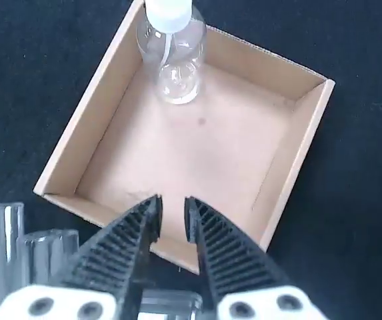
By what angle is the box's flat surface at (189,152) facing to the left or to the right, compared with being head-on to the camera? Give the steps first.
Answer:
Normal (right, down, forward): x=-0.01, y=-0.08, z=-1.00
Result: 1 degree left.
